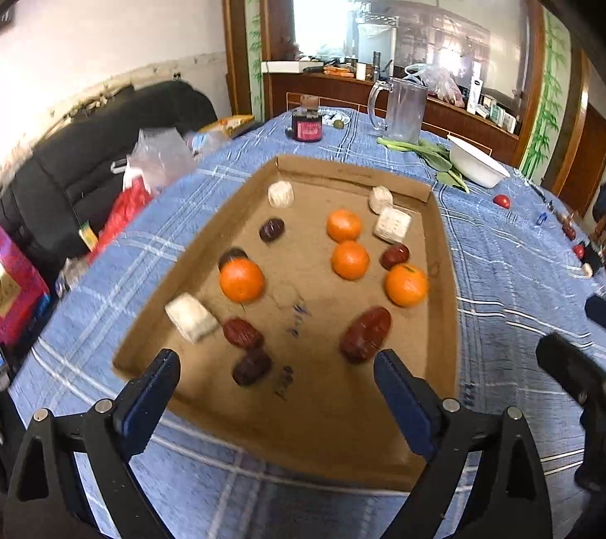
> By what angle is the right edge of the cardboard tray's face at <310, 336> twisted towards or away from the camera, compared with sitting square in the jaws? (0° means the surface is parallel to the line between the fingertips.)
2° towards
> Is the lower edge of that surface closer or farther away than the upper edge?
Closer
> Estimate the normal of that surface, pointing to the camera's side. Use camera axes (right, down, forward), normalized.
[0.05, -0.66, -0.75]
